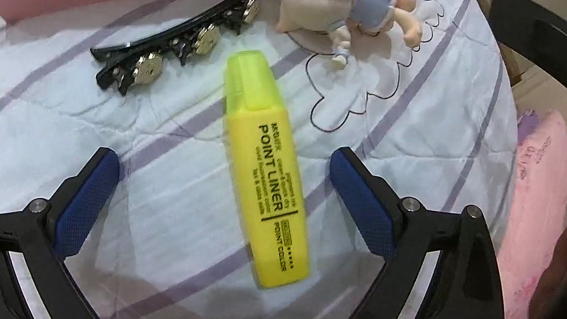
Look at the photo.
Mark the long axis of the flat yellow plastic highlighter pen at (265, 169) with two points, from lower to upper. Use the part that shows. (284, 286) and (242, 51)
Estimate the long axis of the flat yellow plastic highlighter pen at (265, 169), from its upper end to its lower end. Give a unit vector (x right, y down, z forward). (0.20, 0.98, -0.05)
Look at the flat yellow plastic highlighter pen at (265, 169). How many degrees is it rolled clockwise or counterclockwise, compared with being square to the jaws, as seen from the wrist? 11 degrees counterclockwise
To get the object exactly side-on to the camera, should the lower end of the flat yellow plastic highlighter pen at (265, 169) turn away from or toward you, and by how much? turn it 2 degrees away from me
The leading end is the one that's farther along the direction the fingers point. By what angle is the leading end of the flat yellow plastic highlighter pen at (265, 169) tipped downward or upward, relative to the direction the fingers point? 51 degrees upward
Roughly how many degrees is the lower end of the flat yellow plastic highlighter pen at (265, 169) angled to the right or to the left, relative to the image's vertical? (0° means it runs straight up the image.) 10 degrees to the right
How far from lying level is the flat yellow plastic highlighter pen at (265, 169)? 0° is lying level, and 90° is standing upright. 0 degrees
